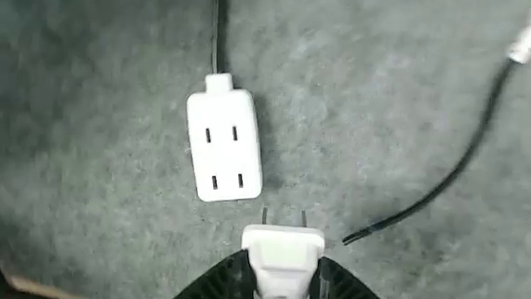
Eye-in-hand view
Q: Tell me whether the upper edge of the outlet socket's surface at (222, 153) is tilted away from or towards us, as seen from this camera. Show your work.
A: Normal (right, down, forward): (-0.03, 0.18, -0.98)
Result: towards
